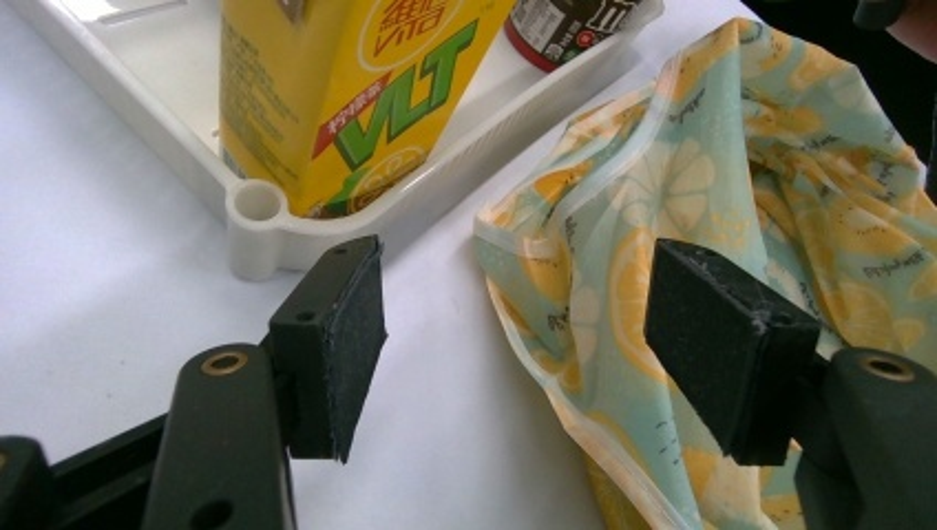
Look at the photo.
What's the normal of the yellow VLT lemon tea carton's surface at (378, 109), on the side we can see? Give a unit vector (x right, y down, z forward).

(0.67, 0.74, -0.08)

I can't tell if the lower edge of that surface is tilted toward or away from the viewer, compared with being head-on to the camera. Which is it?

Away from the viewer.

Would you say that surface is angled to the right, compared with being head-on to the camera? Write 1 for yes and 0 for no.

1

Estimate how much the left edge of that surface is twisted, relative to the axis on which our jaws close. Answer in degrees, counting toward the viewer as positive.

42

